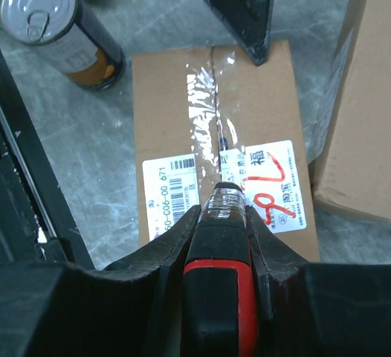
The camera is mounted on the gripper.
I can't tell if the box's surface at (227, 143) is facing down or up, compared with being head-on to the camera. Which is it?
up

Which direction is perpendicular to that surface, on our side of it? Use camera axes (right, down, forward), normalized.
x=-0.17, y=-0.17, z=-0.97

